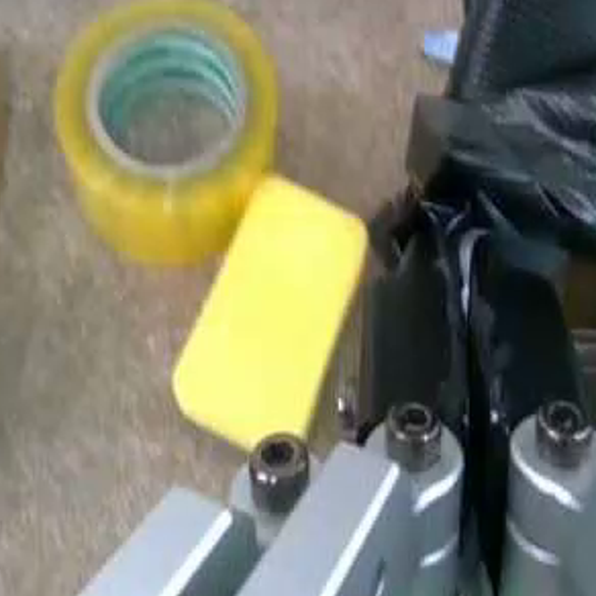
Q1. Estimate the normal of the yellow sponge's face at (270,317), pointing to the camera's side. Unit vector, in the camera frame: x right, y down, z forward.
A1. (0.09, -0.43, -0.90)

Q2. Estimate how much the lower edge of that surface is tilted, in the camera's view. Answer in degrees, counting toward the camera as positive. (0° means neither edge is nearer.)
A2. 24

